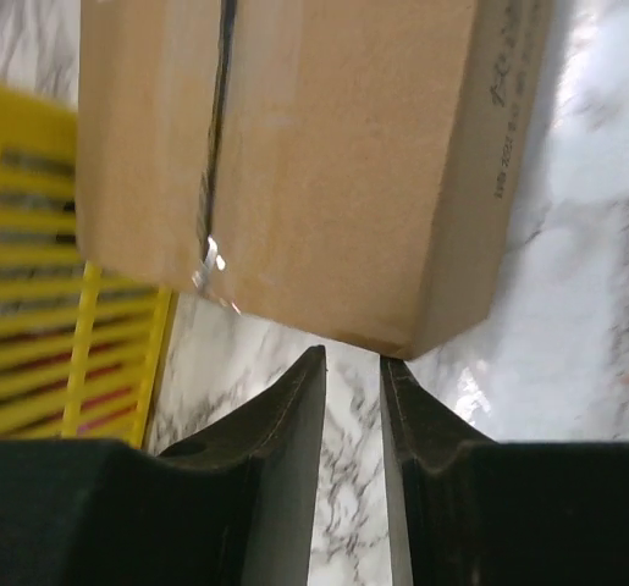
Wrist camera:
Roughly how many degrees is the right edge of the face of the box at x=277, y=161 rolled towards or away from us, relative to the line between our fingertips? 25 deg towards us
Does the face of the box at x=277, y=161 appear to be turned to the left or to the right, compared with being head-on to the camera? To the left
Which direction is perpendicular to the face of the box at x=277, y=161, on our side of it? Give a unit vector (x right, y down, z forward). x=-0.54, y=0.12, z=-0.84
